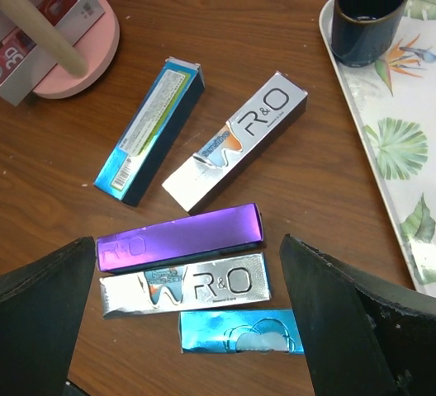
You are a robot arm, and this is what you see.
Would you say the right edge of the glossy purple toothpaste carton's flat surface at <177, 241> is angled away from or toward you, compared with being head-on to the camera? toward
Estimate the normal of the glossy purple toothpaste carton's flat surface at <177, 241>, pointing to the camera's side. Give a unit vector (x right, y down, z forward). [-0.21, -0.22, -0.95]
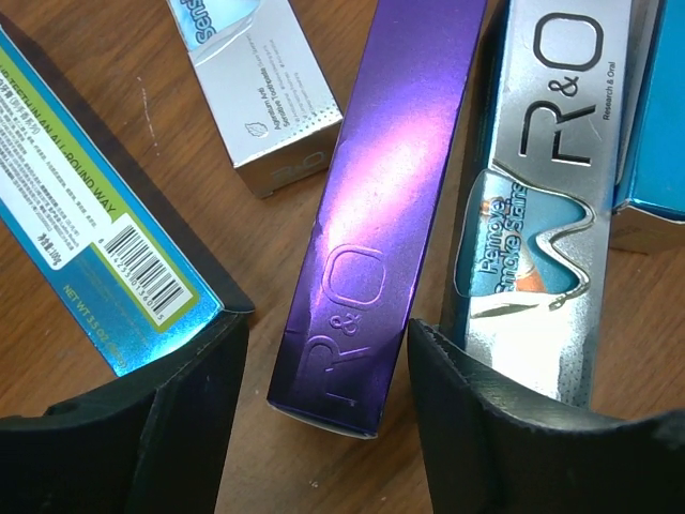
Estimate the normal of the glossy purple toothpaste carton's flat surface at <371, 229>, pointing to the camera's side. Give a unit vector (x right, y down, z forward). [-0.05, -0.12, -0.99]
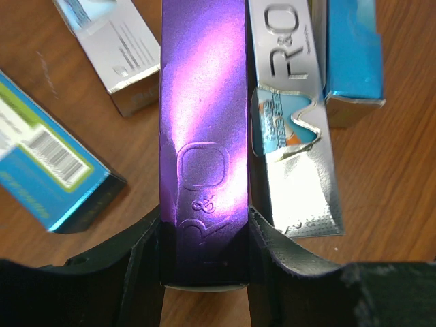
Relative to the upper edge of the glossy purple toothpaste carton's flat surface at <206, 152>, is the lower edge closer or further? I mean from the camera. closer
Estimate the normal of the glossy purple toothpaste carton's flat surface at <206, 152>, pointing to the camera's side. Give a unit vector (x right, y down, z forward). [0.01, -0.13, -0.99]
